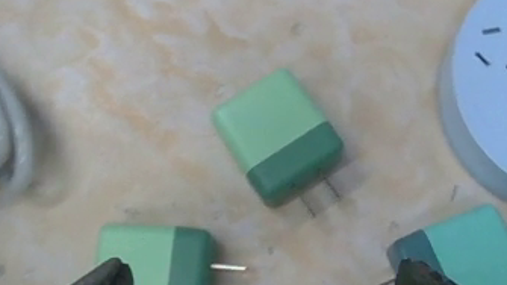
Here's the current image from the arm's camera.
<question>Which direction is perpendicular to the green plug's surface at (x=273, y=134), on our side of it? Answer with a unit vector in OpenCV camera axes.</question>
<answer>x=-0.11, y=-0.29, z=-0.95</answer>
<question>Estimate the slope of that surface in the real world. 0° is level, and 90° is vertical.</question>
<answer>3°</answer>
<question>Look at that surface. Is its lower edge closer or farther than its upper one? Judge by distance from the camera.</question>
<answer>closer</answer>
